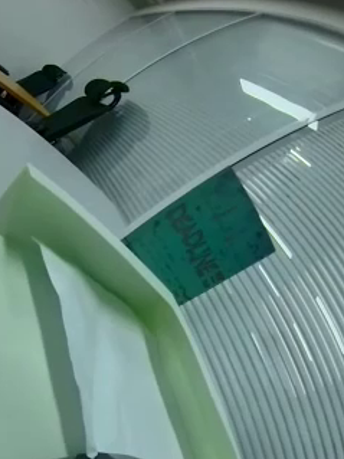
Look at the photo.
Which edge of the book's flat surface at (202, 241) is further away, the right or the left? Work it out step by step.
Normal (right, down, forward): (0.08, 0.03, -1.00)
Result: The right edge.

